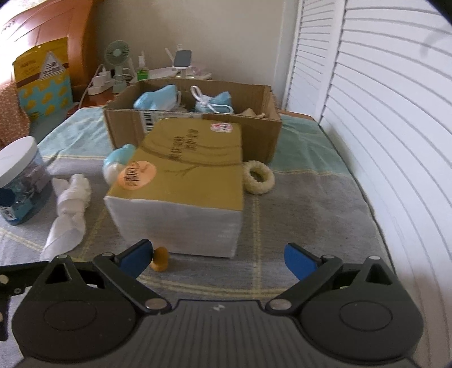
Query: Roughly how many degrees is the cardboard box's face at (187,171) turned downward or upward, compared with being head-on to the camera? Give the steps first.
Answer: Normal (right, down, forward): (0.09, -0.74, -0.67)
Result: Up by 51 degrees
